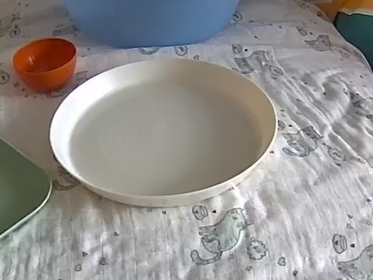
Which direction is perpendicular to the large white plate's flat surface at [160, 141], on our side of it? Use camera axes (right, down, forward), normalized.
(-0.03, -0.76, -0.64)
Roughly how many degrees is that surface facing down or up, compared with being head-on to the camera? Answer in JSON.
{"direction": "up", "degrees": 50}
